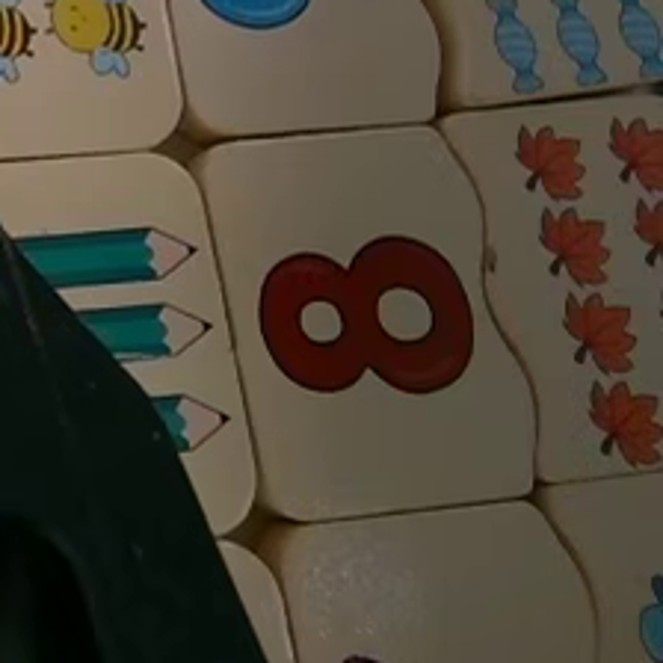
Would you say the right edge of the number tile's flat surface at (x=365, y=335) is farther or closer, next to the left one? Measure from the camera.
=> farther
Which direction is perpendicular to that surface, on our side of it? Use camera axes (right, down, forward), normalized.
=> (0.51, -0.08, -0.85)
